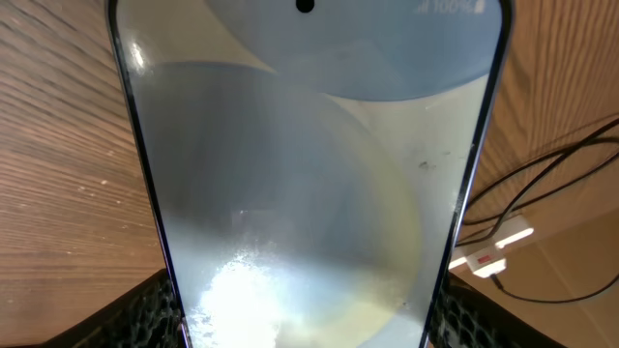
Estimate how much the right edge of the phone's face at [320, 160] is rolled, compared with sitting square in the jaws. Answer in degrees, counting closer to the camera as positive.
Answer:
1
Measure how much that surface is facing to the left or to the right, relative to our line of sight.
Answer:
0°
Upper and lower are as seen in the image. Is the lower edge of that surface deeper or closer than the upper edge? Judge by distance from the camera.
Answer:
Deeper
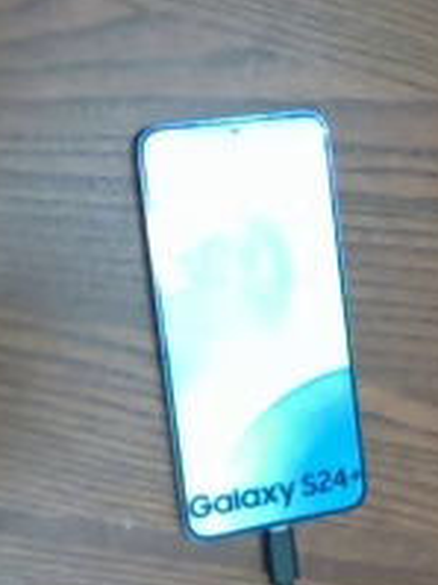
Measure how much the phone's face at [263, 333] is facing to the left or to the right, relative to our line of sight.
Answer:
Right by 17°
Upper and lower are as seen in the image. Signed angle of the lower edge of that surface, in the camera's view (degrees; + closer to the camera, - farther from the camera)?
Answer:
-6
